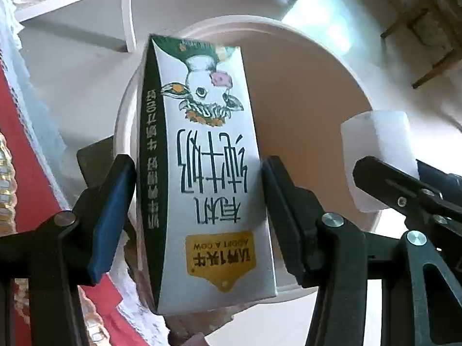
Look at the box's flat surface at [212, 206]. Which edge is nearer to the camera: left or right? Left
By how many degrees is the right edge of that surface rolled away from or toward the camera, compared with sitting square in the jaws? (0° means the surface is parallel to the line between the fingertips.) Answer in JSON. {"direction": "away", "degrees": 15}
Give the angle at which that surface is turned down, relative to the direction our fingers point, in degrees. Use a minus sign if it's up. -42
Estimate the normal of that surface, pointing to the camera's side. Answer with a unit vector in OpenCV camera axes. x=0.38, y=-0.18, z=-0.91
